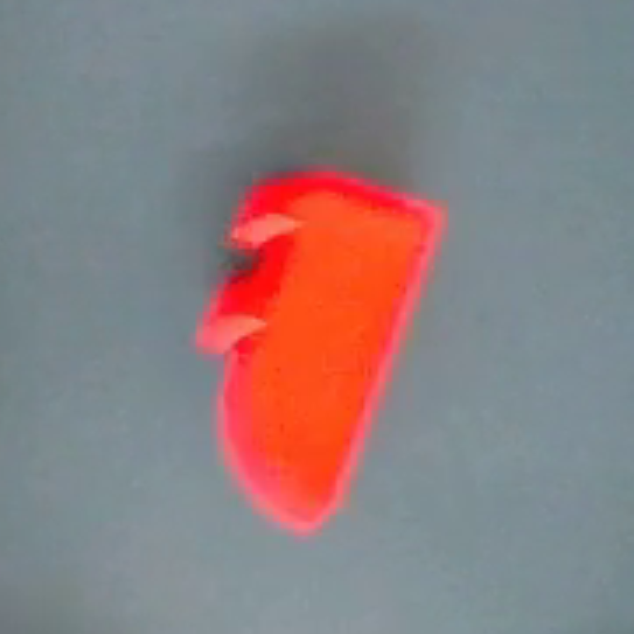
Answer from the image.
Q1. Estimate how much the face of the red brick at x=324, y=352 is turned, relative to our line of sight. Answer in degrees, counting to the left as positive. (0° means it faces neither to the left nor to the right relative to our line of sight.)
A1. -5

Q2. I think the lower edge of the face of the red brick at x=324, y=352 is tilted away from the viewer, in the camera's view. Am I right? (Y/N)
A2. Y

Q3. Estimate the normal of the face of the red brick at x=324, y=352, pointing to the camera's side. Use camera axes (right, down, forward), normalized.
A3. [0.09, 0.16, -0.98]

